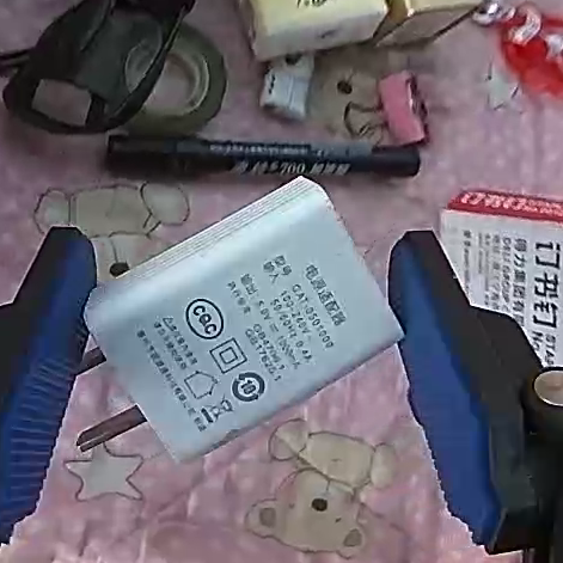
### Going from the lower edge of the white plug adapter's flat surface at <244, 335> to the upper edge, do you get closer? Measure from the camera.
Yes.

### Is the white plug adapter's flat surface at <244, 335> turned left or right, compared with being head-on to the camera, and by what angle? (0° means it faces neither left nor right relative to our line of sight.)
Right by 8 degrees.

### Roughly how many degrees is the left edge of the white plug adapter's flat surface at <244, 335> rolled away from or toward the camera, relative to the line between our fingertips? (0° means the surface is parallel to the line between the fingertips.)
Toward by 6 degrees.

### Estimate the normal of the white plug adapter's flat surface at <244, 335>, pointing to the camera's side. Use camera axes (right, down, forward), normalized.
(0.18, 0.21, -0.96)

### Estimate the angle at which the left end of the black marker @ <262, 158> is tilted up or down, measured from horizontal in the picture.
Up by 1 degree.

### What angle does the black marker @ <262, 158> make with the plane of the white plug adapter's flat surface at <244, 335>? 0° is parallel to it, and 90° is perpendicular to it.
12 degrees.

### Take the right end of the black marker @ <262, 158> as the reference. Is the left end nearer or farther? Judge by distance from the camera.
Nearer.

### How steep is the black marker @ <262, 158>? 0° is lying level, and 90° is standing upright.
1 degree.

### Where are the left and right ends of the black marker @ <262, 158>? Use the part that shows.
<105, 154> and <420, 160>

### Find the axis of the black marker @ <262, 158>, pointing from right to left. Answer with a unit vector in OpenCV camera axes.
(-0.92, 0.04, -0.38)

